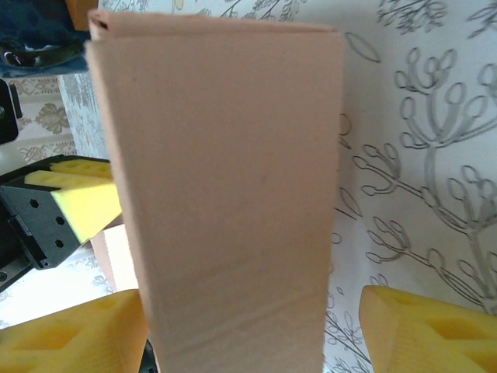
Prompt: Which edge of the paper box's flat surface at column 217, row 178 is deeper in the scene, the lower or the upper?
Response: Lower.

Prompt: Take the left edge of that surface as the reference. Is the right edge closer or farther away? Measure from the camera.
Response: Farther away.

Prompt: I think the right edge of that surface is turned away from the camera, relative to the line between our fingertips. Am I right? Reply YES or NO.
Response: YES

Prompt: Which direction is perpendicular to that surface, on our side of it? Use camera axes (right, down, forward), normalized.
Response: [0.41, 0.35, -0.84]

